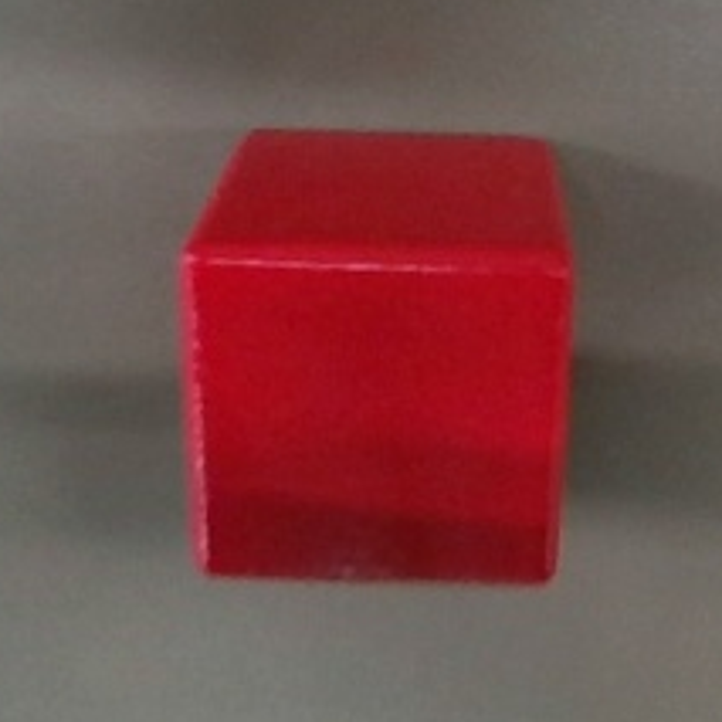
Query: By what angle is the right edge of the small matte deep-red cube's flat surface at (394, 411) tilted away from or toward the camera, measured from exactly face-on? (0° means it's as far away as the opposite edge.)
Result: 3 degrees toward.
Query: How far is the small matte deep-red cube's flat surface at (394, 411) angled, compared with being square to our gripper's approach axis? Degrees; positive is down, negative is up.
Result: 11
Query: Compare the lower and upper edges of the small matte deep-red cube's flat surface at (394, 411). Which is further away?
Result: Lower.
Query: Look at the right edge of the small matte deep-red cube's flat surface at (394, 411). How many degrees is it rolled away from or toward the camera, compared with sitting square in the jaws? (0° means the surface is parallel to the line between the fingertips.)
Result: 0 degrees.
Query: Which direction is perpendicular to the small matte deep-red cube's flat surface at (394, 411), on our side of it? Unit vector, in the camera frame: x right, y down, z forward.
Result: [-0.06, 0.45, -0.89]
